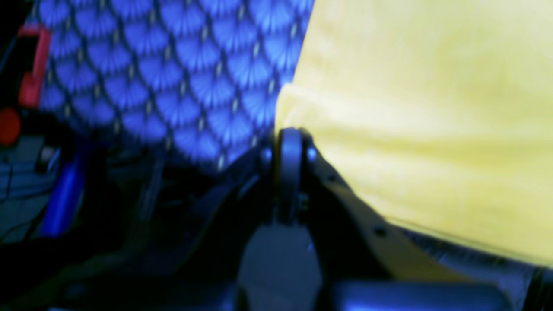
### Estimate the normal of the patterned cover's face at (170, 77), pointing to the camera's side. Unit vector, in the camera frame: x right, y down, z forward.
(-0.05, -0.01, -1.00)

